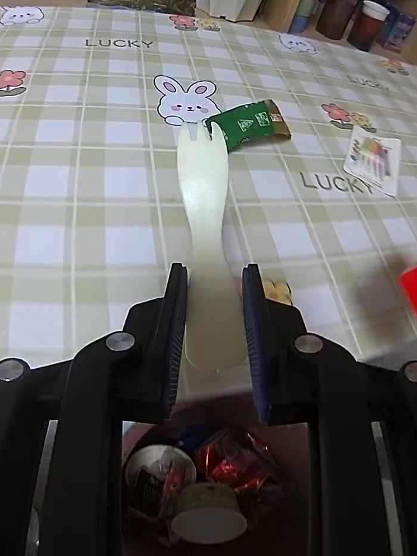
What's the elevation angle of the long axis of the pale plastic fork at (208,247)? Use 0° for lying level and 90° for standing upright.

8 degrees

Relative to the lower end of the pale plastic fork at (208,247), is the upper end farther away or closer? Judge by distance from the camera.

Farther away

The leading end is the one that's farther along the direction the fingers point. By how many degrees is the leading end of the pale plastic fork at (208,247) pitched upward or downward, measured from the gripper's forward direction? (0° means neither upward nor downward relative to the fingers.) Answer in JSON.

{"direction": "up", "degrees": 40}

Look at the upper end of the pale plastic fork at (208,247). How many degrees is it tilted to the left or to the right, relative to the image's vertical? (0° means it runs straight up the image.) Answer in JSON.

{"direction": "left", "degrees": 4}

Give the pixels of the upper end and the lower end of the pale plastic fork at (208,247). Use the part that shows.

(200,123) and (216,370)

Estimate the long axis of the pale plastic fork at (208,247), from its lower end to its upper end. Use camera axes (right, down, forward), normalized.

x=-0.06, y=-0.94, z=0.33

